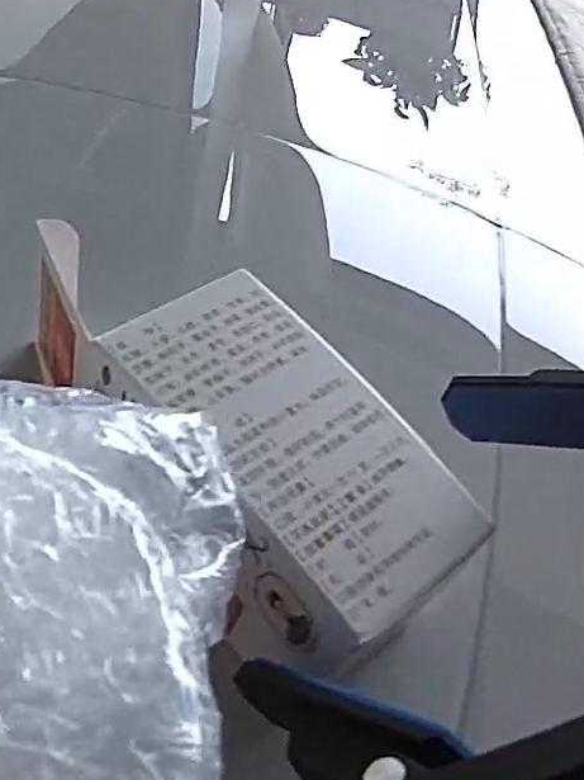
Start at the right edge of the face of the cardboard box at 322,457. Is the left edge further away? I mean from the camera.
No
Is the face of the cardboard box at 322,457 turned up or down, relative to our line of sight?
Up
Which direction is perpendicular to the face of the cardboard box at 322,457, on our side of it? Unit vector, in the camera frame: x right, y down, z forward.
x=0.24, y=-0.62, z=-0.75
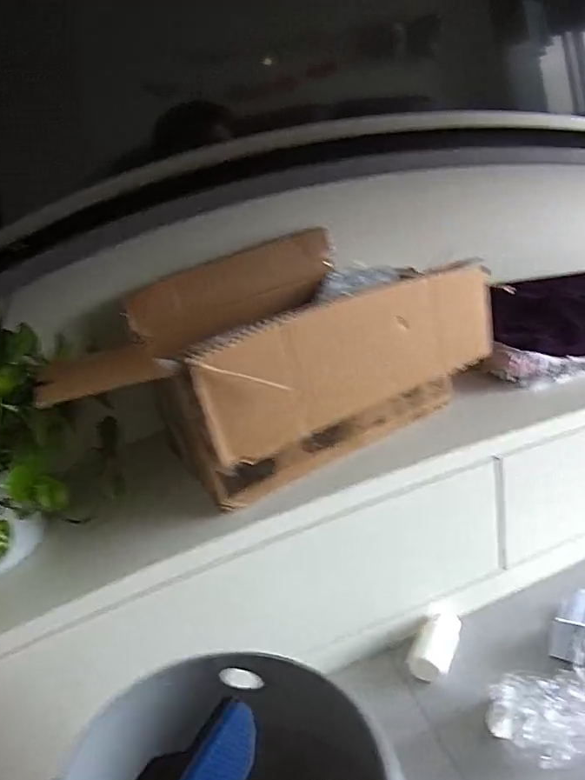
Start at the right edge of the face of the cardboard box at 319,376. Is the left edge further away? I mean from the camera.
No
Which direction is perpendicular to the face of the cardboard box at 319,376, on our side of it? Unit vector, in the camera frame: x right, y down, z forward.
x=0.45, y=0.21, z=-0.86
